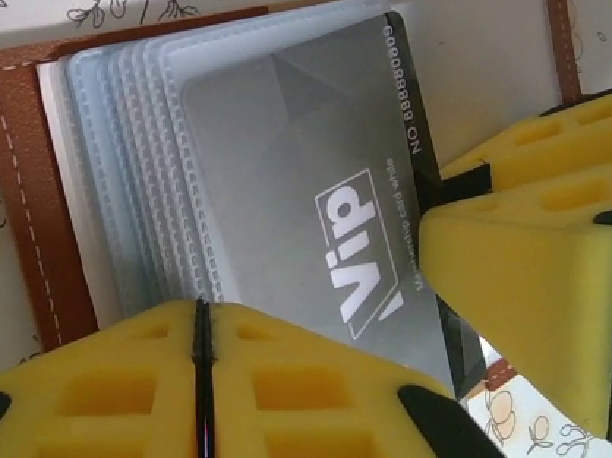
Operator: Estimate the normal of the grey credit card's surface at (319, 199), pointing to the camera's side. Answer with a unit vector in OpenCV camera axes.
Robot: (0.66, 0.13, -0.74)
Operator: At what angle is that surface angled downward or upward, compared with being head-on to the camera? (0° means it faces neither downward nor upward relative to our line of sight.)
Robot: Down by 7°
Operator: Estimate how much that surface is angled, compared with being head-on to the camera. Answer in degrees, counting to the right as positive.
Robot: 43
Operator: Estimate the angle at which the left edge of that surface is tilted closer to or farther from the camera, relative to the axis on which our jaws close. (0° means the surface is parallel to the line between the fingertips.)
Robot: Closer by 31°
